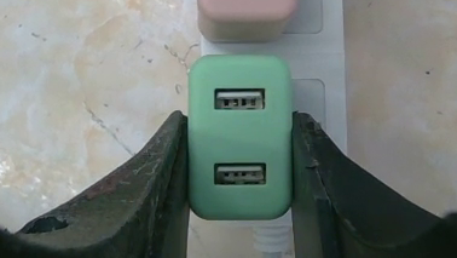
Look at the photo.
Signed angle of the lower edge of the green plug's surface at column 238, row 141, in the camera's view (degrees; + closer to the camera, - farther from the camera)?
-8

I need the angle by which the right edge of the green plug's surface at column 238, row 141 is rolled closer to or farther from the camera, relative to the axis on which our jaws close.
2° farther

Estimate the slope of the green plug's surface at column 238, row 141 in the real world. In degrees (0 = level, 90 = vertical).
2°

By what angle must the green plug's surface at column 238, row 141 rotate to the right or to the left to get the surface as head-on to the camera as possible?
0°

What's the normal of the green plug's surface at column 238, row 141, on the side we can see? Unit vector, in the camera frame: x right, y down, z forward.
[-0.02, 0.11, -0.99]

